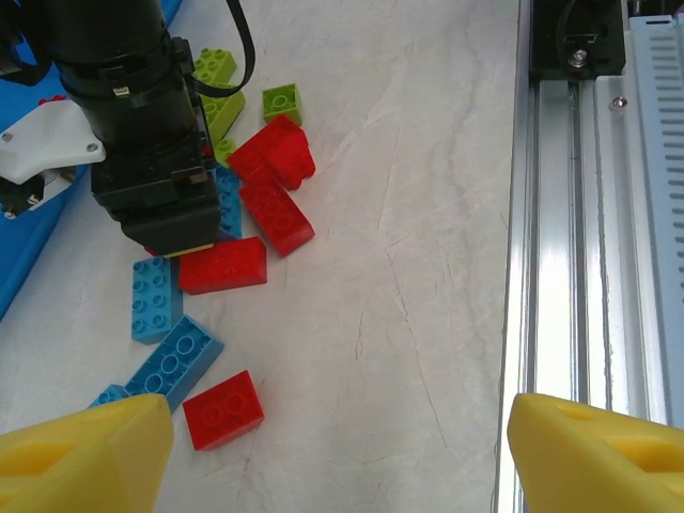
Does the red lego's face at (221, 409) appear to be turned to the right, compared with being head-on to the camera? No.
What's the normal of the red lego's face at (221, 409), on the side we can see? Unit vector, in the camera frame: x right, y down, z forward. x=-0.09, y=-0.43, z=-0.90
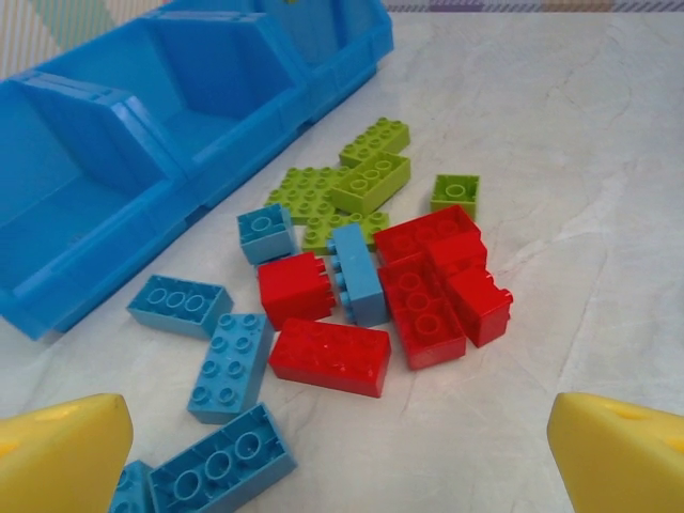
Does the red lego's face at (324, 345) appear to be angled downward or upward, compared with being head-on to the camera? Upward.
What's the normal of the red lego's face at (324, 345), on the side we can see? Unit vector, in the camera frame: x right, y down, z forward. x=-0.19, y=-0.67, z=-0.72
